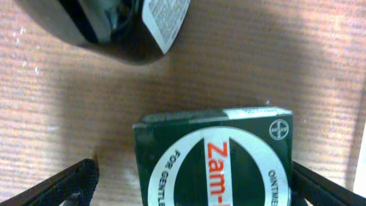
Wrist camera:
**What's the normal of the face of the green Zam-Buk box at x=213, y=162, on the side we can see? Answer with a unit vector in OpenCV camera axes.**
[0.03, 0.07, -1.00]

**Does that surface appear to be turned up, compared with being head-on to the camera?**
no

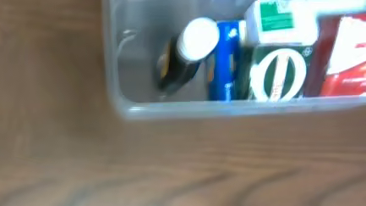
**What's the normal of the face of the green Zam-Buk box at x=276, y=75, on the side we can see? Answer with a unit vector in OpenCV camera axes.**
[0.32, 0.14, -0.94]

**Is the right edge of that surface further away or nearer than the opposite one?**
further away

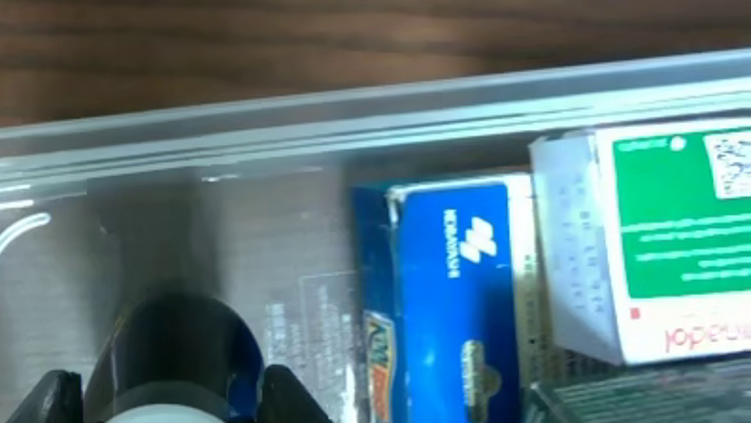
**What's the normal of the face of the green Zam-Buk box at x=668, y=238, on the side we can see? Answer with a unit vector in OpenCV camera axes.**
[0.24, 0.01, -0.97]

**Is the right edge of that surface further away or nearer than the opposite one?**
further away

